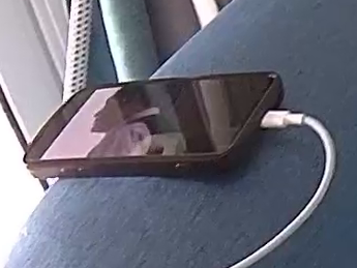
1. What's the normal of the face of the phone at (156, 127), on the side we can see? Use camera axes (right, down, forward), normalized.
x=-0.35, y=-0.78, z=-0.51
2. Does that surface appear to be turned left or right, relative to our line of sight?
left
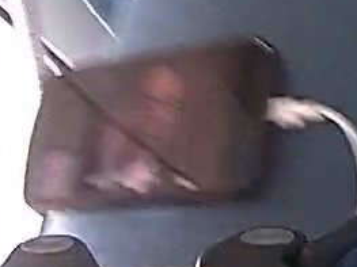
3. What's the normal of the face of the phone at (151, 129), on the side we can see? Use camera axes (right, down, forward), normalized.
x=-0.57, y=-0.39, z=-0.72
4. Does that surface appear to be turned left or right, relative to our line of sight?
left
